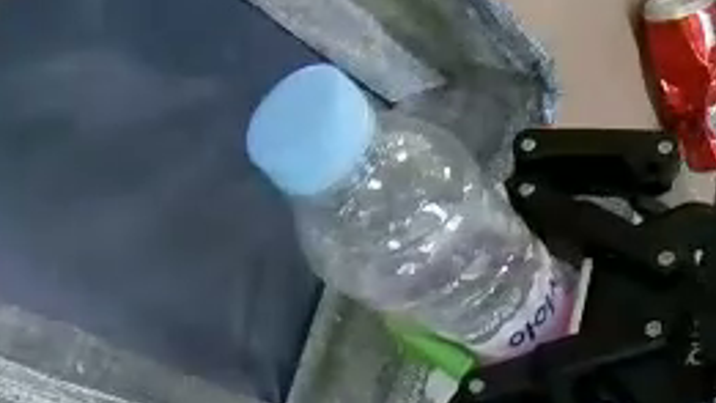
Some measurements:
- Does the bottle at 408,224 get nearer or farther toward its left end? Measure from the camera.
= Nearer.
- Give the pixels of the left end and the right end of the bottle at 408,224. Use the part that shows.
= 262,101 and 554,346
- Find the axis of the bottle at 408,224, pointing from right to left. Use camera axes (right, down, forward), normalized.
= x=-0.67, y=-0.55, z=-0.50
